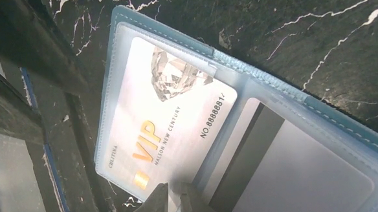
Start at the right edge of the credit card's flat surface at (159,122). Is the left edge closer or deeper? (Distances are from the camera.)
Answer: deeper
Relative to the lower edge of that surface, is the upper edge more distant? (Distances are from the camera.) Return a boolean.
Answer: false
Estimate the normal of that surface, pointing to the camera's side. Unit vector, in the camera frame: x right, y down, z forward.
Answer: (-0.57, 0.19, -0.80)
